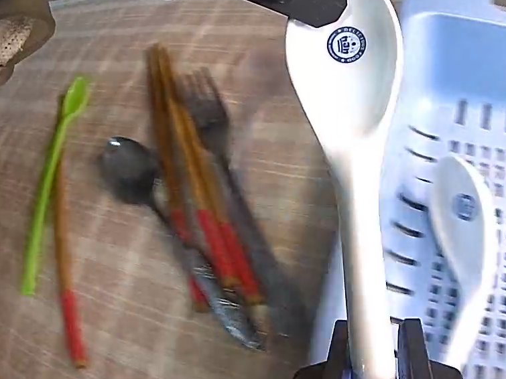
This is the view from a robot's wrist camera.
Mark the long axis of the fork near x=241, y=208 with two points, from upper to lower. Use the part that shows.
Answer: x=192, y=72 and x=299, y=341
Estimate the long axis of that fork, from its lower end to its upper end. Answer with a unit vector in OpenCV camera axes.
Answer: [-0.33, -0.77, 0.54]
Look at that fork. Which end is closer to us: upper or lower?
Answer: the lower end
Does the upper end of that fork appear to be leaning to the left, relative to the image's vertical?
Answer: yes
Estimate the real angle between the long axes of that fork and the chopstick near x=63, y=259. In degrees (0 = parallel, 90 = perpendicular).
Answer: 3 degrees
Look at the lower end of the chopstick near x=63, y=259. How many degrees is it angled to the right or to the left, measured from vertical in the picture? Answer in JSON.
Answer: {"direction": "right", "degrees": 5}
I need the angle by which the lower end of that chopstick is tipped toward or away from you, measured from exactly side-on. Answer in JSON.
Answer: {"direction": "toward", "degrees": 31}
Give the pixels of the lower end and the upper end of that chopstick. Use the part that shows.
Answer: x=80, y=368 and x=59, y=150
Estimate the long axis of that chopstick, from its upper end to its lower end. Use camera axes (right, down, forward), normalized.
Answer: [0.28, 0.79, -0.54]
